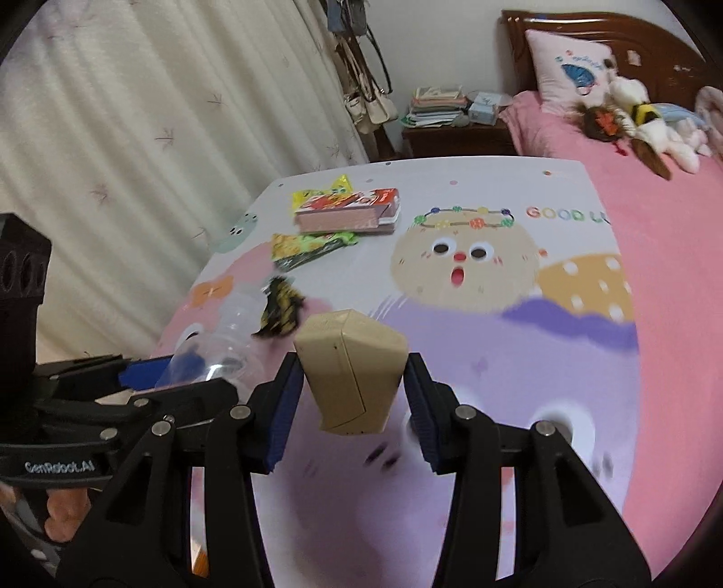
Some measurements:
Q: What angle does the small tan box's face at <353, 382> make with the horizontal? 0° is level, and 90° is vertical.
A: 63°.
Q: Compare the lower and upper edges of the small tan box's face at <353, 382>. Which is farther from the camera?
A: The lower edge.
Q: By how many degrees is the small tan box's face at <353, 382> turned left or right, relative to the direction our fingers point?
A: Left by 1°.
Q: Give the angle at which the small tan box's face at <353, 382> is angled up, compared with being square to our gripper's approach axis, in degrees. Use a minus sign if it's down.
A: -6
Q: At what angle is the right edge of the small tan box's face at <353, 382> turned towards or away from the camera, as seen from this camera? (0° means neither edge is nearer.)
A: Towards the camera by 2°.
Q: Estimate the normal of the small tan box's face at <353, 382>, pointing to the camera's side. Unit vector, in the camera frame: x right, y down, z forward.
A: x=0.01, y=0.39, z=-0.92
